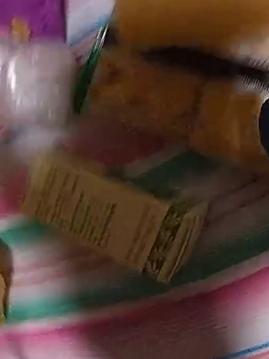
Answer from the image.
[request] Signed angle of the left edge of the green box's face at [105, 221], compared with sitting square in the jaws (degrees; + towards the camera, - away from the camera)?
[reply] -30
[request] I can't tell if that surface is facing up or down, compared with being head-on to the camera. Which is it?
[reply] down
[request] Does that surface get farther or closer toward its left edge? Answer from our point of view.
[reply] farther
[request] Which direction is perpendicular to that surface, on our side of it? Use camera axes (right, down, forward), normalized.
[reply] (-0.42, 0.13, -0.90)
